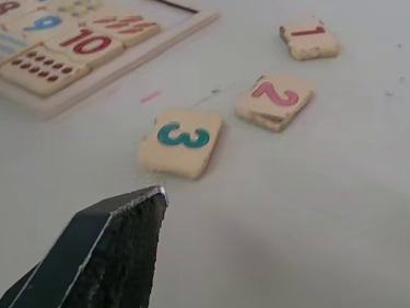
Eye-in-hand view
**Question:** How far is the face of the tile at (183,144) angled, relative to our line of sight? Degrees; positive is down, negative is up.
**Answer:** -48

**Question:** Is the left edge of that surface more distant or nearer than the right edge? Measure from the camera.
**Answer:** More distant

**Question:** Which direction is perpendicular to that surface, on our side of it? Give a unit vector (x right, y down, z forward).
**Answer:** x=-0.08, y=-0.73, z=-0.68

